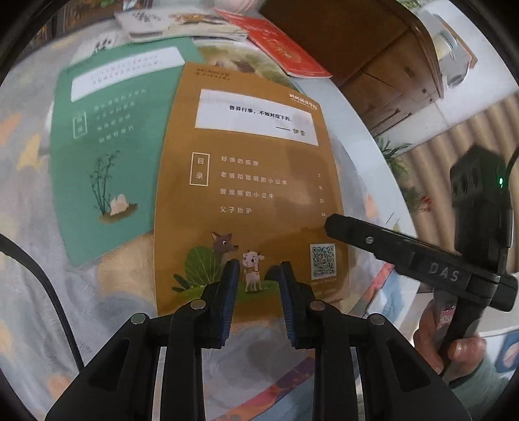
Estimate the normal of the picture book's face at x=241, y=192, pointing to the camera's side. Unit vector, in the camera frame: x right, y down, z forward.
(0.42, -0.22, -0.88)
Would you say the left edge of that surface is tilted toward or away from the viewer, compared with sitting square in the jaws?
toward the viewer
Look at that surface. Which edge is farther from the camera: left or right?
the right edge
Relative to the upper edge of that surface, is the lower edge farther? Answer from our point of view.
no
